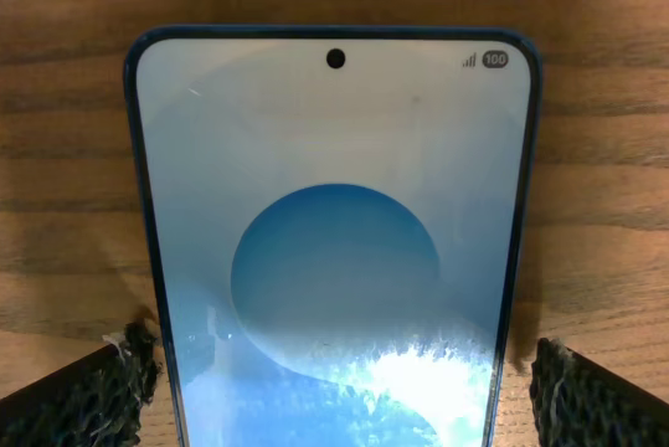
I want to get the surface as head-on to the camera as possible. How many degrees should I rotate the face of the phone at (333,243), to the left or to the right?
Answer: 0 deg
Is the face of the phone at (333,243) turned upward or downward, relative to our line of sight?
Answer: down
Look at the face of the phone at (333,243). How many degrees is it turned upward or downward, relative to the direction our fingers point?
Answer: 8 deg up
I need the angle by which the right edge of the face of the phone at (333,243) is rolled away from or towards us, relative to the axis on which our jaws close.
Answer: 2 deg away
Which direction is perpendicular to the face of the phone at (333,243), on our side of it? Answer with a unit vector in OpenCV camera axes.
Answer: x=0.00, y=0.32, z=-0.95
